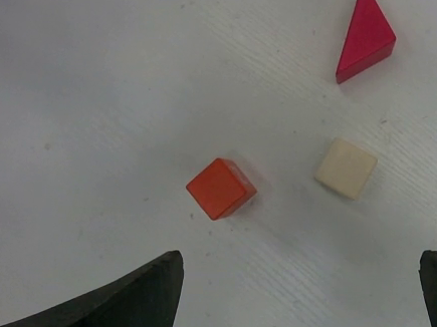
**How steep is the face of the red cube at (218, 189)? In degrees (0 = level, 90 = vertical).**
2°

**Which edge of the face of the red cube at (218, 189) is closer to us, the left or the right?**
right

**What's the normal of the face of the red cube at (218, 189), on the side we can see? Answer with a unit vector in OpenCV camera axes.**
[-0.28, -0.02, -0.96]

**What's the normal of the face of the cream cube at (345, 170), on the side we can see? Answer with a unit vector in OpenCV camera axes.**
[-0.30, 0.03, -0.95]

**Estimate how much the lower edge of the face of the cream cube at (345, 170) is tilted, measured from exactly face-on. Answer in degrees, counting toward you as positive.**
-3

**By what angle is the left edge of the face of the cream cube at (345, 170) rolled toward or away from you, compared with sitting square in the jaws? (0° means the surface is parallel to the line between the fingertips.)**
5° away

